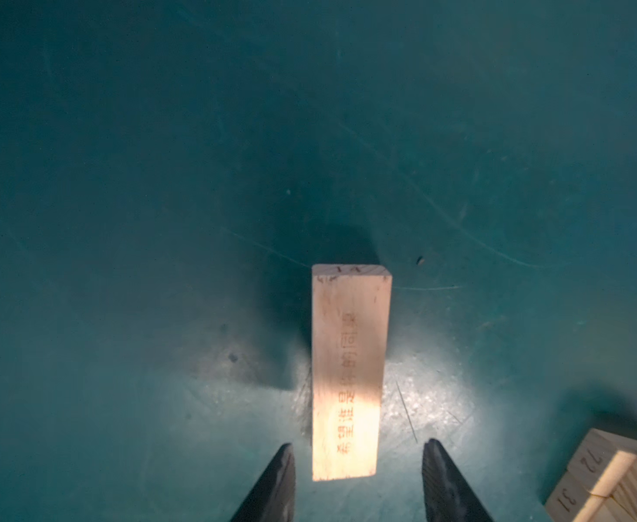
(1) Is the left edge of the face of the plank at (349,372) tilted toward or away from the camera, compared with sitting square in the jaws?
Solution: Toward the camera.
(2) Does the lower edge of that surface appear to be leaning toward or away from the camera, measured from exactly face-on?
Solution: Away from the camera.
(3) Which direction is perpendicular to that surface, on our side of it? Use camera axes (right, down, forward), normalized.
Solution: (0.03, 0.21, -0.98)
